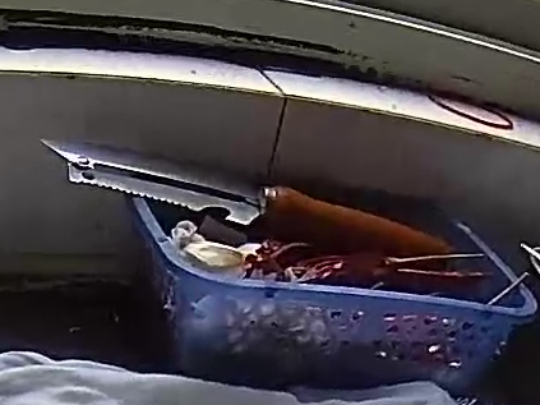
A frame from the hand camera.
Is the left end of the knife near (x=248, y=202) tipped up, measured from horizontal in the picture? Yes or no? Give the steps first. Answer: Ends: left (x=40, y=157); right (x=452, y=263)
Result: yes
